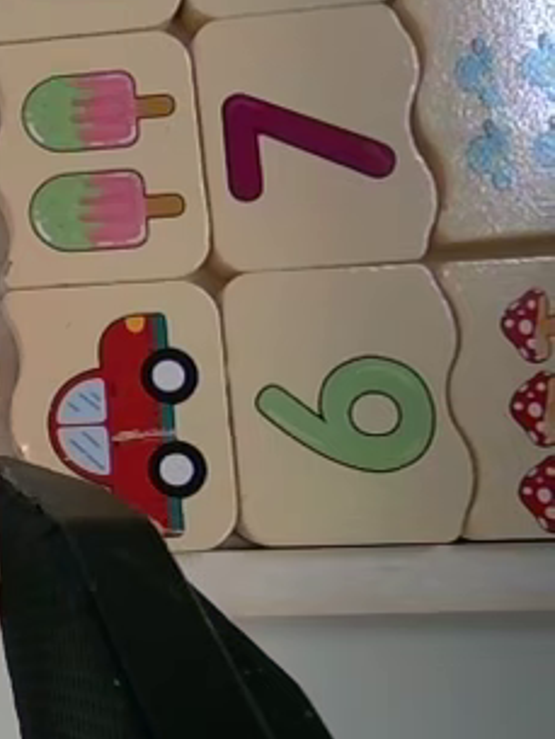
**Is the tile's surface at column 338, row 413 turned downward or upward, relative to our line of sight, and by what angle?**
6 deg up

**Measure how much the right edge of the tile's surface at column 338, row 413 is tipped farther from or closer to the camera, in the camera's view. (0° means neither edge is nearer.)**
22 deg farther

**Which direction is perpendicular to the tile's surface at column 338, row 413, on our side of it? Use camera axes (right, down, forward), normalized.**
(0.33, -0.14, -0.93)

